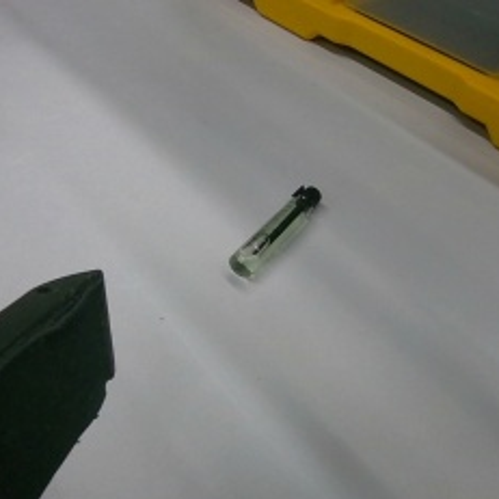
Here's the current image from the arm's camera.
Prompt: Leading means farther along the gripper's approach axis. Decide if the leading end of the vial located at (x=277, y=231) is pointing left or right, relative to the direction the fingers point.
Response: Right.

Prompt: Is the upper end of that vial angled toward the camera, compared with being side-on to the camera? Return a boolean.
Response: False

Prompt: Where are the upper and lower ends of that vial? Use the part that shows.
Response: (x=316, y=189) and (x=237, y=274)

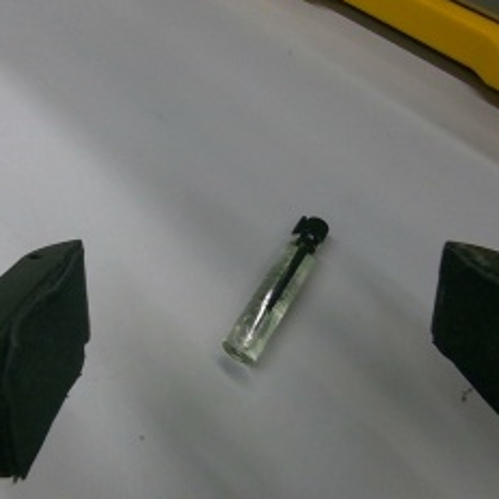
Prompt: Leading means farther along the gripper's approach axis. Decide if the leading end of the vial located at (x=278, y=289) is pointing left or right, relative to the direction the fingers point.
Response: Right.

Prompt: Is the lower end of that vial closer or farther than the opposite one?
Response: Closer.

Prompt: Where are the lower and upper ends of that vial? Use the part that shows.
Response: (x=235, y=359) and (x=321, y=219)

